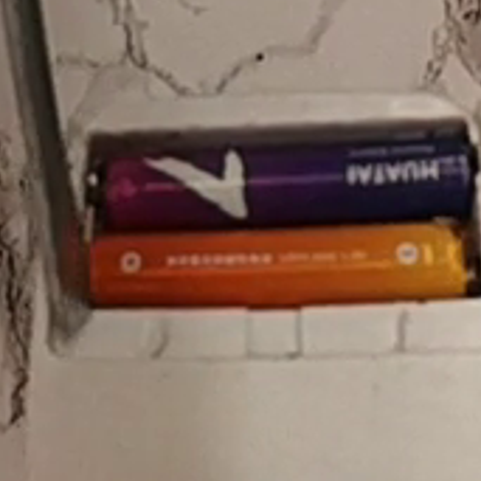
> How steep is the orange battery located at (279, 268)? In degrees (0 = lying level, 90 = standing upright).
13 degrees
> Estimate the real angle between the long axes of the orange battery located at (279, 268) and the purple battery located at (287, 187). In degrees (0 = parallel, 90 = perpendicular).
1 degree
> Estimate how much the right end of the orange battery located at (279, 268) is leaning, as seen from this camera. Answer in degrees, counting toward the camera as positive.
5
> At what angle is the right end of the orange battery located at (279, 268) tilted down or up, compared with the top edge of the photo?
1 degree up
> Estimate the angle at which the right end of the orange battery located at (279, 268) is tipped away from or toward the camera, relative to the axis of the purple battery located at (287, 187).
1 degree toward
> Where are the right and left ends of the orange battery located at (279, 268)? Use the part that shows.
(468, 261) and (90, 271)
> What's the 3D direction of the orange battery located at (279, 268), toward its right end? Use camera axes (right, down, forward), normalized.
x=0.99, y=-0.02, z=-0.13
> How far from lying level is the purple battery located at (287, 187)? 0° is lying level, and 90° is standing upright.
14 degrees
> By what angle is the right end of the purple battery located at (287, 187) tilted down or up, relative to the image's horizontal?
2 degrees up
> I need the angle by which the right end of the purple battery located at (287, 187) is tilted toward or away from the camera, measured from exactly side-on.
4 degrees toward
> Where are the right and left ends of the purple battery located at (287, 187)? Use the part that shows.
(475, 177) and (99, 194)
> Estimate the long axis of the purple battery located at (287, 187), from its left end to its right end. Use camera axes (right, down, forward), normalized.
x=0.99, y=-0.03, z=-0.11
